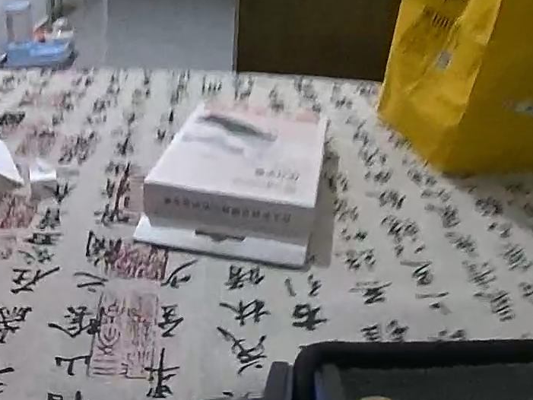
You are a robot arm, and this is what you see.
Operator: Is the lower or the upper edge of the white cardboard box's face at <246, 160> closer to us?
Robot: The lower edge
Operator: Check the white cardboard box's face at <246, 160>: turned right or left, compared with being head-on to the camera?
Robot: Right
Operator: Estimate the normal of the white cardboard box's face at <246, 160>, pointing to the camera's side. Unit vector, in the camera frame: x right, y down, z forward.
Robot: x=0.09, y=-0.85, z=-0.52
